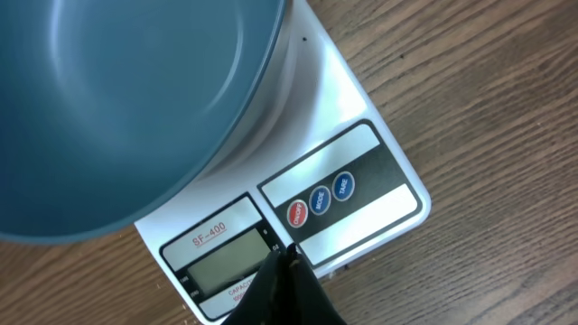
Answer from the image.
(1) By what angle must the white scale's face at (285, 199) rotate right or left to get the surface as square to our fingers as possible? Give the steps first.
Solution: Normal (right, down, forward): [-0.14, 0.14, -0.98]
Fingers: [0.01, -0.44, 0.90]
Result: Turn it 8° right
